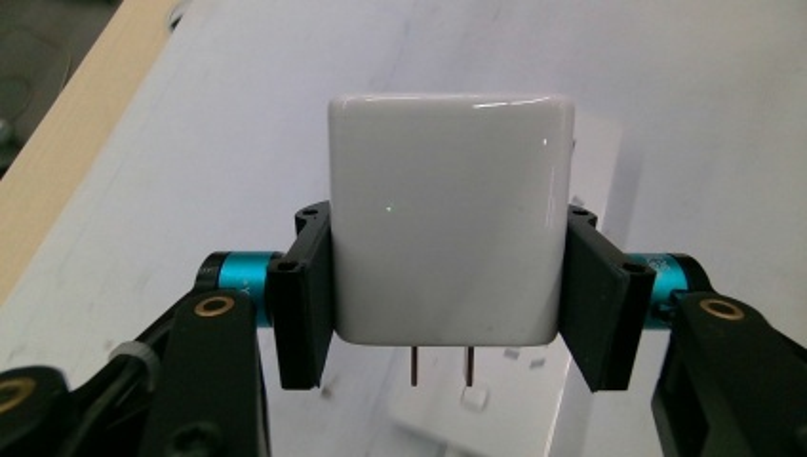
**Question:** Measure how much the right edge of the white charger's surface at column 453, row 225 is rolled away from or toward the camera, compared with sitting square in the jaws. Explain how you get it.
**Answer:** Normal (right, down, forward): [-0.04, 0.16, -0.99]
Line between the fingertips: [1.00, 0.00, 0.00]
Result: 2° toward

